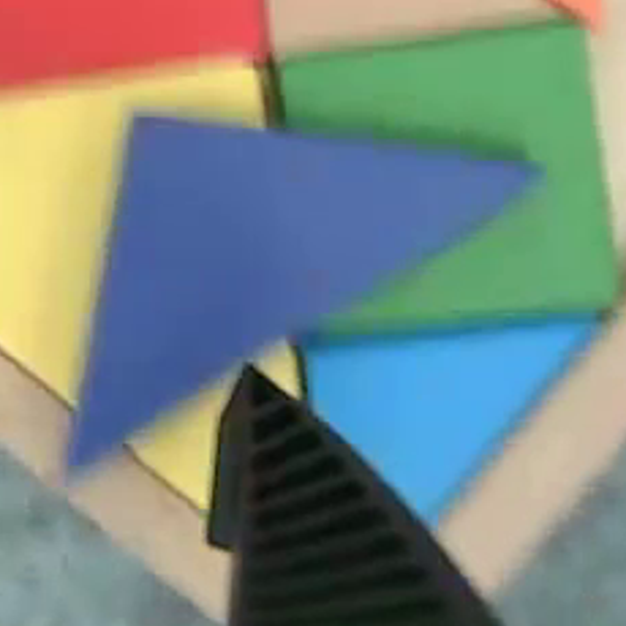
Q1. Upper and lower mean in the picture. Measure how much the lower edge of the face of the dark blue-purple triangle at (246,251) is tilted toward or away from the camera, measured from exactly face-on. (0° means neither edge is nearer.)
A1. 3 deg toward

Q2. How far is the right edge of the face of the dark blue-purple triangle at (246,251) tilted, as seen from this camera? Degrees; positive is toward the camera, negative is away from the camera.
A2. -1

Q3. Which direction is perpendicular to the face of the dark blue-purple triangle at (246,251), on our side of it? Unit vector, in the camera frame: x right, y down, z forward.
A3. (0.07, 0.00, -1.00)

